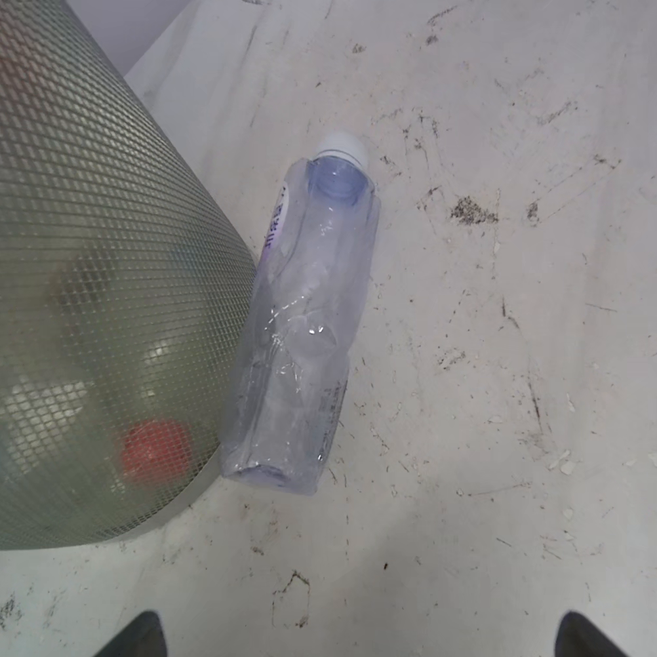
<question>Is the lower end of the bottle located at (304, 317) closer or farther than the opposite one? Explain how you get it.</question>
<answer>Ends: lower (263, 486); upper (348, 133)
Axis, upper to lower (right, down, forward): [-0.21, 0.89, -0.41]
Result: Closer</answer>
